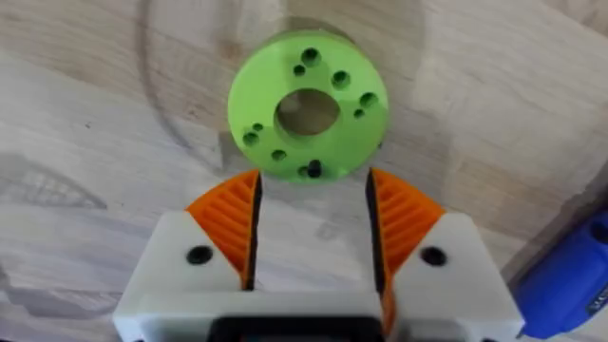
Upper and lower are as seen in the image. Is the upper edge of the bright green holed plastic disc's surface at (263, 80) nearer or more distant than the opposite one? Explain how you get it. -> Normal (right, down, forward): [-0.01, 0.56, -0.83]
Result: Nearer
